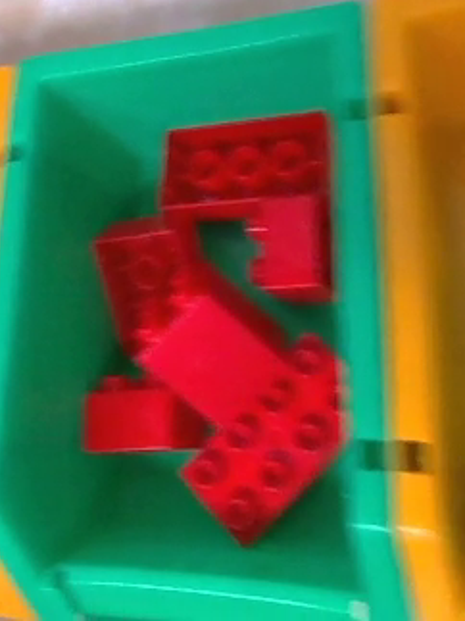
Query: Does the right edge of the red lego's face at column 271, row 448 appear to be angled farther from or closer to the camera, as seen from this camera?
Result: Closer to the camera
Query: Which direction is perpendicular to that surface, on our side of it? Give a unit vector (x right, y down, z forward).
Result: [-0.31, -0.11, -0.94]
